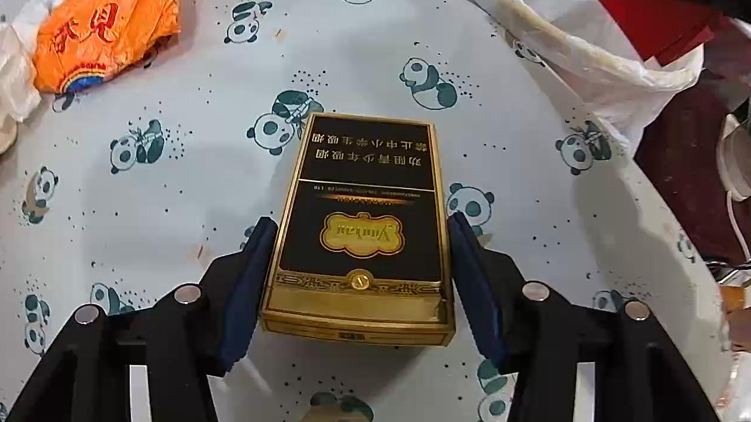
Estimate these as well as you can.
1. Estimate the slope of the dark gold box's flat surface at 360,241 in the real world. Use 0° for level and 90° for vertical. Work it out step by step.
Normal (right, down, forward): (0.04, -0.60, -0.80)
Up: (0.03, -0.28, -0.96)
Result: 21°
